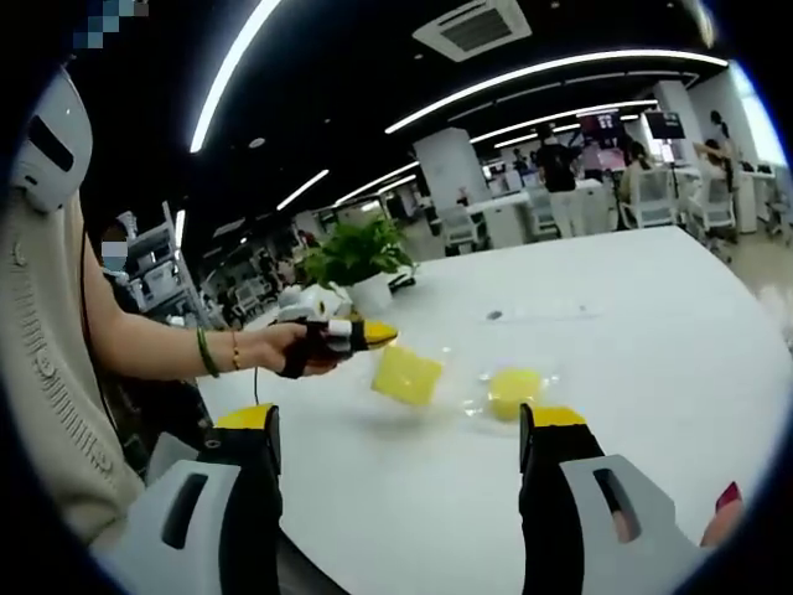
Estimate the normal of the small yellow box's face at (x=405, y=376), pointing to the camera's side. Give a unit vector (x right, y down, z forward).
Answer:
x=0.16, y=-0.15, z=-0.98
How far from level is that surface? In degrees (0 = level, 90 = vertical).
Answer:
69 deg
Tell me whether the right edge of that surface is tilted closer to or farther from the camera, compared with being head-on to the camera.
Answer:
farther
